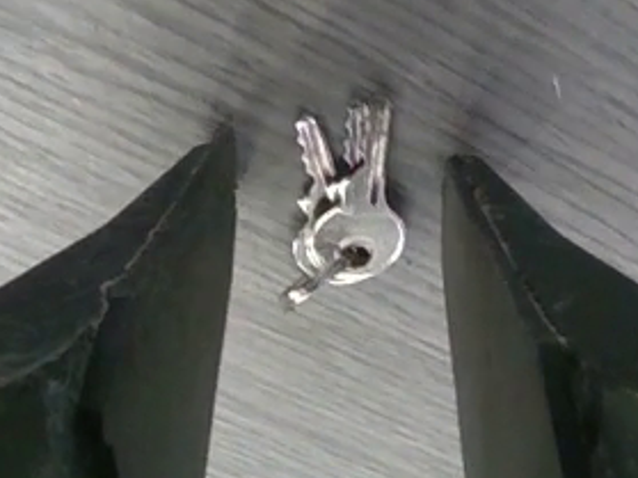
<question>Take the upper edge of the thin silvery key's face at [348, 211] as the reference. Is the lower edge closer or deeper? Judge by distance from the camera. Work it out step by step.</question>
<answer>Normal (right, down, forward): x=-0.04, y=0.64, z=-0.76
Result: Deeper.</answer>
